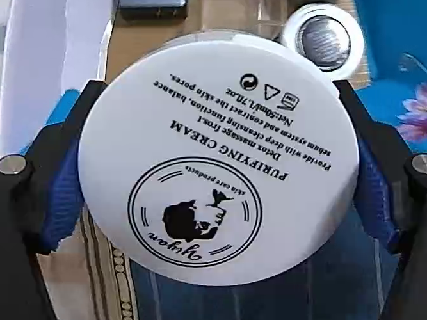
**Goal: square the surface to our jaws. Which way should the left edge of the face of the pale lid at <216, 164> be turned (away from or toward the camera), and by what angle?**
turn it 1 degree toward the camera

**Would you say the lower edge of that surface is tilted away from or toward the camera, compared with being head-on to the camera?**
away

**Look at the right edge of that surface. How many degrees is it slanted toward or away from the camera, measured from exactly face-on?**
0 degrees

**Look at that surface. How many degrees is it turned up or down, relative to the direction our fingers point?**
22 degrees up

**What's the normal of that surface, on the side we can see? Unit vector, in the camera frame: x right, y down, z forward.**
[-0.01, 0.33, -0.95]

